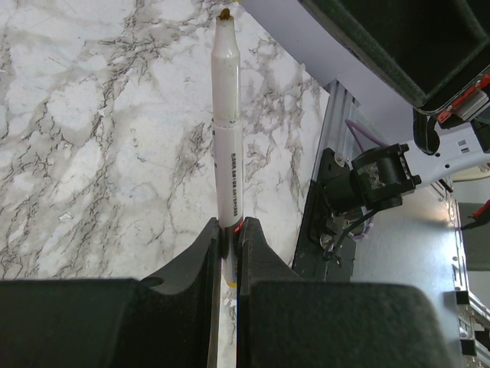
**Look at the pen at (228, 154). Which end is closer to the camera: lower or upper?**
the upper end

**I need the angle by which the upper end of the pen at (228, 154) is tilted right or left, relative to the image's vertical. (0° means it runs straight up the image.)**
left by 1 degree

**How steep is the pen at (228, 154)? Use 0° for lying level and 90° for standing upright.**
47 degrees

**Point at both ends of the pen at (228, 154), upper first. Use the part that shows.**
(225, 8) and (231, 287)

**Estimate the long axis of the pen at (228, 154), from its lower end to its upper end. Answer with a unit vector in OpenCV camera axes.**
[0.02, -0.78, -0.62]

